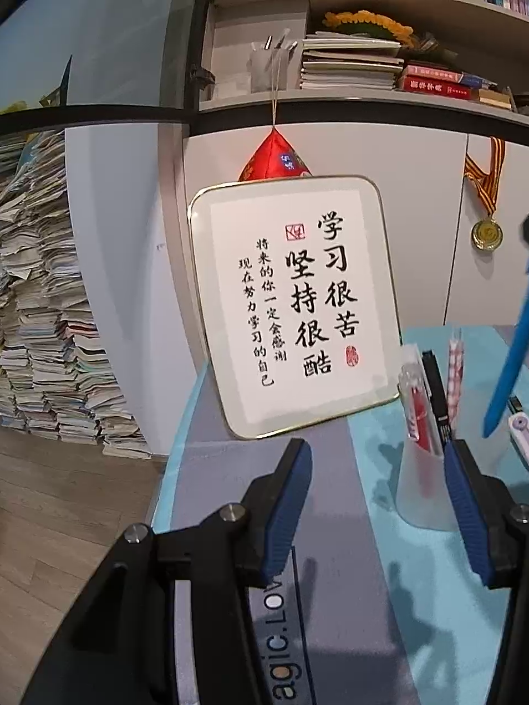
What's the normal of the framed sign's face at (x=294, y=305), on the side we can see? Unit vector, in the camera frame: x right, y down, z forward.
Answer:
(0.10, 0.10, -0.99)
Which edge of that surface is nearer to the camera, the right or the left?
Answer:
Left.
